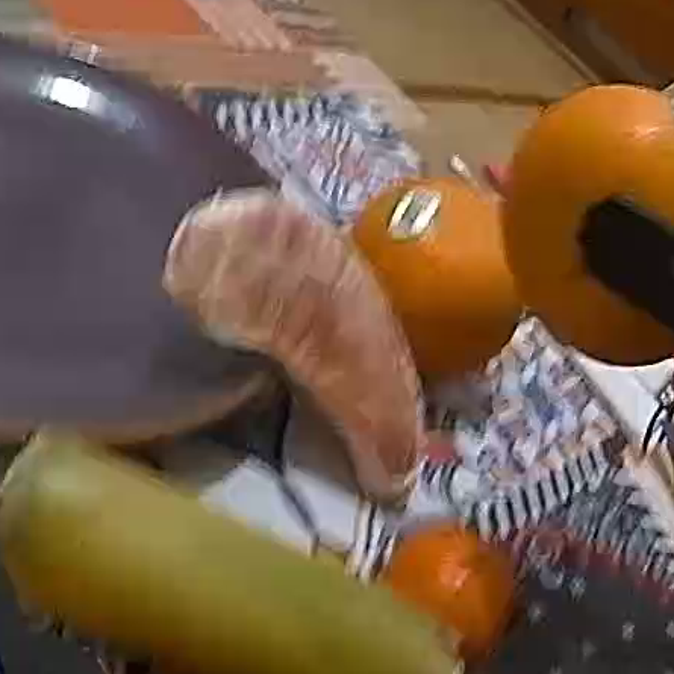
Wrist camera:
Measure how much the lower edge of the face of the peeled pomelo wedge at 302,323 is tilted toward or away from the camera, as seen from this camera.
1 degree toward

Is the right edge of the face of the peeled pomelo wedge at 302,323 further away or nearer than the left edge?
Further away

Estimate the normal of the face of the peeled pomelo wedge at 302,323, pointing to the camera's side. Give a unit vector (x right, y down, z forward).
(0.54, 0.01, -0.84)

